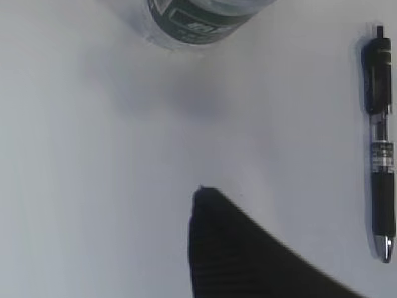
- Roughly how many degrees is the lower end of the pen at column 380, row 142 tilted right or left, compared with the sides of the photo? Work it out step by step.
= Ends: lower column 385, row 262; upper column 376, row 26
Result: 2° right
